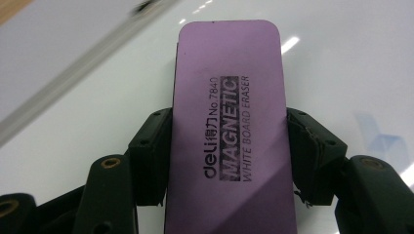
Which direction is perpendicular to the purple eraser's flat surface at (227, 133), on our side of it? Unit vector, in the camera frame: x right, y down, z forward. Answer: (-0.06, -0.27, -0.96)
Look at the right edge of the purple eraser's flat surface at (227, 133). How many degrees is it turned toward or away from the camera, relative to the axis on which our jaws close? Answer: toward by 3 degrees
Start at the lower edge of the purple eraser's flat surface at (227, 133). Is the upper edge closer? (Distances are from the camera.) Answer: no
